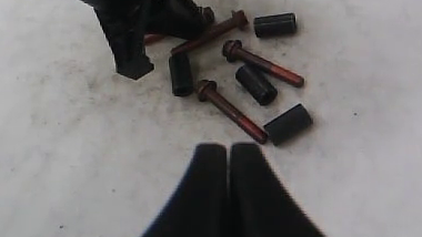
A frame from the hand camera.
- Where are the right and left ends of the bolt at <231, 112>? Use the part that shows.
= <266, 141> and <197, 83>
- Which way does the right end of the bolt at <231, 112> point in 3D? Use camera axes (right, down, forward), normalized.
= (0.67, 0.58, -0.47)
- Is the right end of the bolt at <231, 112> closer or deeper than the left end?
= Closer.
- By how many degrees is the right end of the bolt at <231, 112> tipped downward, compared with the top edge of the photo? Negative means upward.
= 40
